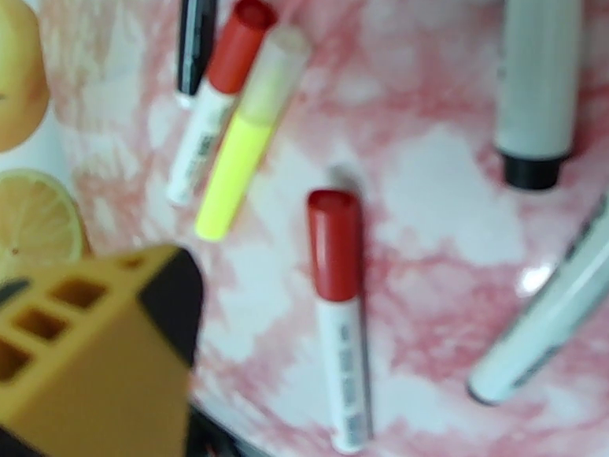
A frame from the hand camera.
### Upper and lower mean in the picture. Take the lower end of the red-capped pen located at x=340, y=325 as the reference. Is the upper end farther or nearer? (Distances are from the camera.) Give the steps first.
Ends: upper x=333, y=189; lower x=353, y=454
Axis, lower to upper (right, down, forward): (-0.04, -0.86, -0.51)
Result: nearer

